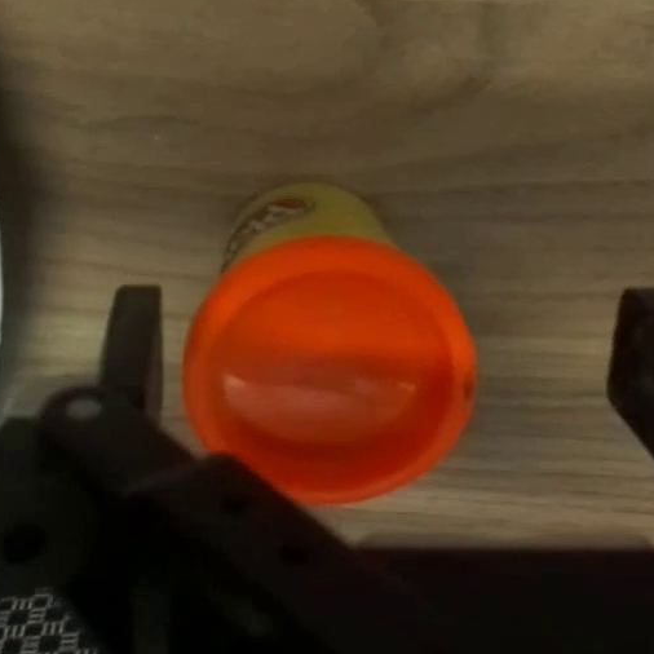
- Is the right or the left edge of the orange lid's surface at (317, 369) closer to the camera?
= The left edge.
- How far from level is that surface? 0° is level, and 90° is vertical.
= 14°.
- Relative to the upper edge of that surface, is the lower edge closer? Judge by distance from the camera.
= No.
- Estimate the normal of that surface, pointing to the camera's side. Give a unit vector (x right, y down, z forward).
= (0.15, 0.23, -0.96)
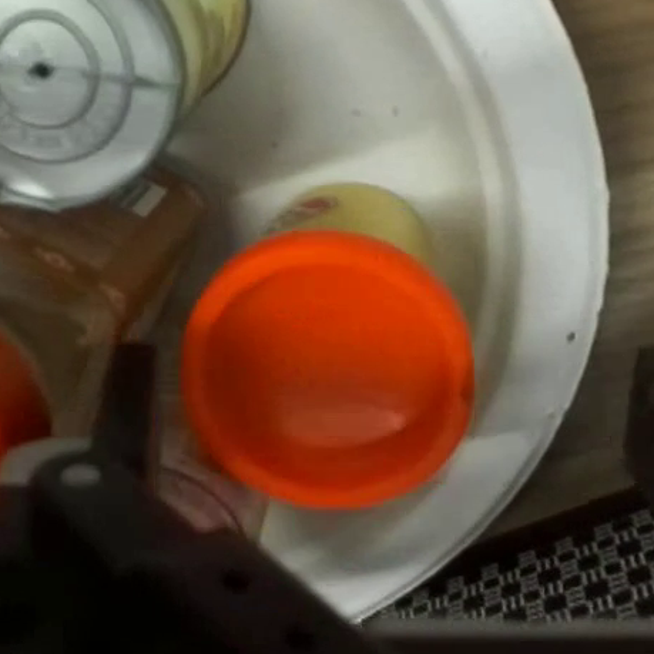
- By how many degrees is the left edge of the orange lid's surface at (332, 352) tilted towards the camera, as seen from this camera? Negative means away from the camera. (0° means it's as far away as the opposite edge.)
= -8
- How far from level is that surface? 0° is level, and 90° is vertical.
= 3°.
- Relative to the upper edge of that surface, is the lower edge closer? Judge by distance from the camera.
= No.
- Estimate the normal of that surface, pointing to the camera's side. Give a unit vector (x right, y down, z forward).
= (-0.12, 0.40, -0.91)
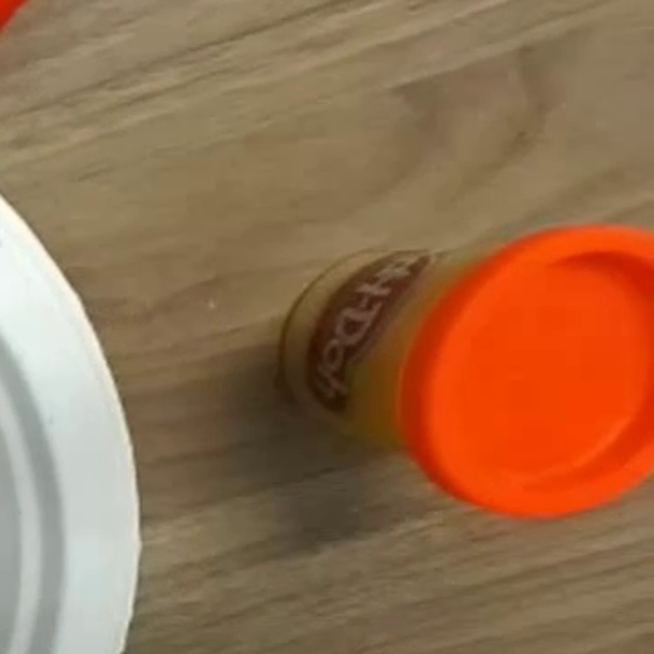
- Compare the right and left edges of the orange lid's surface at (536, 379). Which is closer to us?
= The left edge.
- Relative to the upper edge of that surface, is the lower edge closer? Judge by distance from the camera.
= No.
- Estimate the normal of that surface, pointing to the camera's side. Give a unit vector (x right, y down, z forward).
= (0.60, 0.12, -0.79)
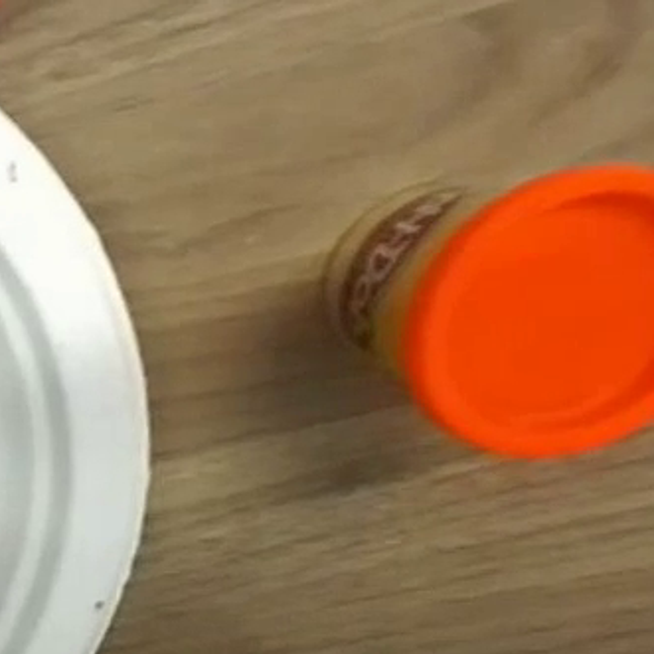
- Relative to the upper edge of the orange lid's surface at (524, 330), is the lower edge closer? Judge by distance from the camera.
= No.
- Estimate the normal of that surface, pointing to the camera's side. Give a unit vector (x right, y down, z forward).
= (0.47, 0.19, -0.86)
